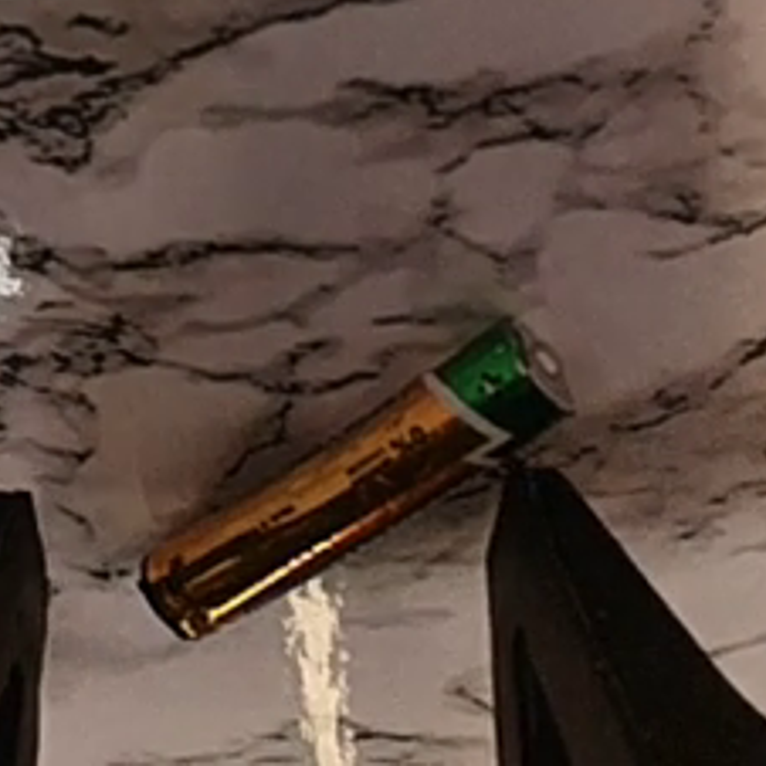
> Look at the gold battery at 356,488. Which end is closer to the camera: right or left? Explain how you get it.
Ends: left 156,613; right 549,353
Axis, right to left (right, down, forward): [-0.78, 0.57, 0.26]
Result: right
